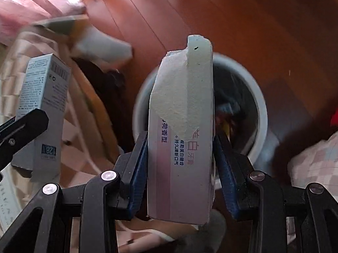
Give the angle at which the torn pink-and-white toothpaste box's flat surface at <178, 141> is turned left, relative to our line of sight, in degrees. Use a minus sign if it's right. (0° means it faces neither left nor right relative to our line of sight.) 12
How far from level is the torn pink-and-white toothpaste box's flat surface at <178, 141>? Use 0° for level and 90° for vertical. 11 deg.
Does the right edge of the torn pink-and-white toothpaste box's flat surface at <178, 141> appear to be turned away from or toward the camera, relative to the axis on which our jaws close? Toward.
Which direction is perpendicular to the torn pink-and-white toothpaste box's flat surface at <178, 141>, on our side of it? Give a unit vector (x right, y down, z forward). x=-0.26, y=-0.08, z=-0.96
